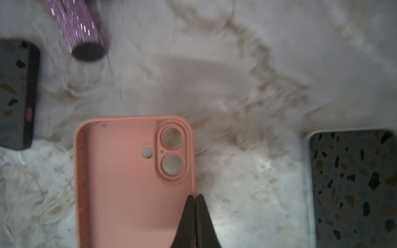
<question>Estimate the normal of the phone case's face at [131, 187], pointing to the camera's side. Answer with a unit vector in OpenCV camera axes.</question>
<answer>[0.06, 0.02, -1.00]</answer>
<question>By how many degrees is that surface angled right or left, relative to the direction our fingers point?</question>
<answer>2 degrees right</answer>
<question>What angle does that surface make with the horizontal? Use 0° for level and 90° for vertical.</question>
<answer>13 degrees</answer>
